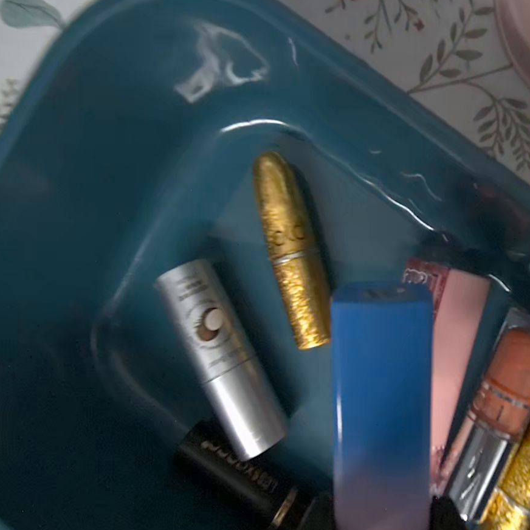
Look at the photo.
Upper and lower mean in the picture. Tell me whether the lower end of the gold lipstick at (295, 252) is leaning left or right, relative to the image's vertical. right
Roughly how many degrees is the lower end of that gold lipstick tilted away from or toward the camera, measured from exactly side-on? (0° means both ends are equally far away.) 5 deg toward
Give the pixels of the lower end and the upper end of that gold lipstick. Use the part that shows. (321, 346) and (268, 152)
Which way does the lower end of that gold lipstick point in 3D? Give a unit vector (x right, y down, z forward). (0.27, 0.96, -0.07)
